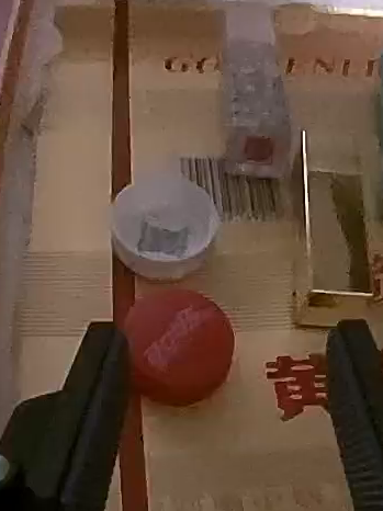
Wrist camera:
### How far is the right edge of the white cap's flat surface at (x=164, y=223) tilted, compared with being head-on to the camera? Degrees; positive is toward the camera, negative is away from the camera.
-6

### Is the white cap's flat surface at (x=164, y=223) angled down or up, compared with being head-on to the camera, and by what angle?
Up by 30°

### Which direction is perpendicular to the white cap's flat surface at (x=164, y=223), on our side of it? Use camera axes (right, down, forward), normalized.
(0.12, -0.46, -0.88)

